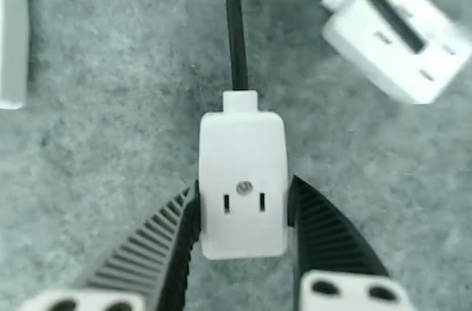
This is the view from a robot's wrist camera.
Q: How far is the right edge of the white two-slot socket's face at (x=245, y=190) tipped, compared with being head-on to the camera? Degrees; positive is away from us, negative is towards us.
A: 1
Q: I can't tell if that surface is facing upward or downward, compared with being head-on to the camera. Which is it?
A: down
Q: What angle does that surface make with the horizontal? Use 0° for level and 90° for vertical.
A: 9 degrees
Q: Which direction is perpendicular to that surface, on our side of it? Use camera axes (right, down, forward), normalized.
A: x=0.00, y=0.08, z=-1.00
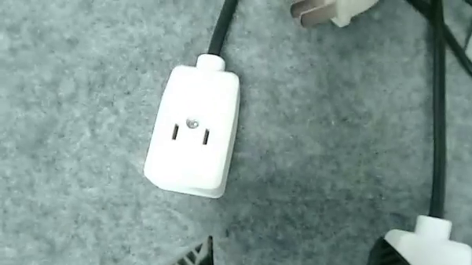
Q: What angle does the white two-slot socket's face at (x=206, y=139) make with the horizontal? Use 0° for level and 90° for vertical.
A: 9 degrees
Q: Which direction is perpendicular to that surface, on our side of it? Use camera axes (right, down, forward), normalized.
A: x=-0.04, y=-0.37, z=-0.93
